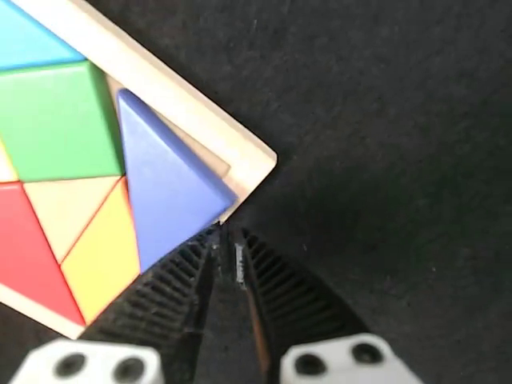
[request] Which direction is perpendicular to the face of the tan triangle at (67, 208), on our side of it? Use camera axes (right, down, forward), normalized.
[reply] [0.00, 0.48, -0.88]
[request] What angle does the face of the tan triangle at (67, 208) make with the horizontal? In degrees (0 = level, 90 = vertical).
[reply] 2 degrees
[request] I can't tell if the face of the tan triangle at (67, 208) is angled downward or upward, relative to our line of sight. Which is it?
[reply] down
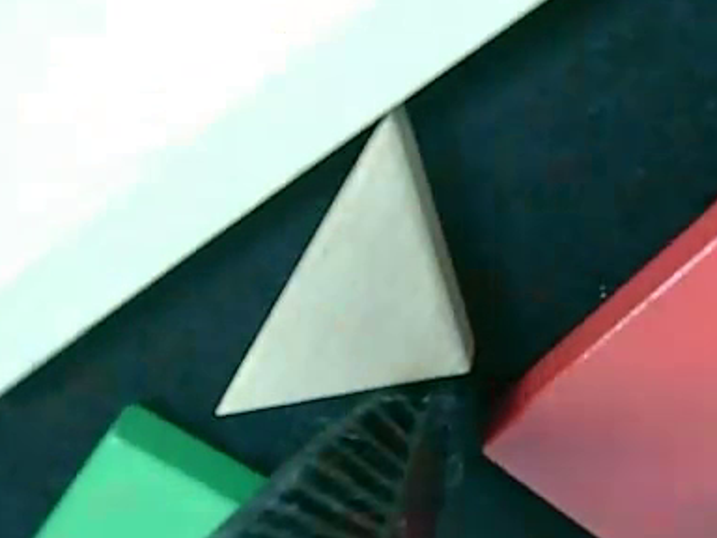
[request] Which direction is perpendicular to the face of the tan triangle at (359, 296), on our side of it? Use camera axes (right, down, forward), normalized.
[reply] [-0.30, 0.46, -0.83]
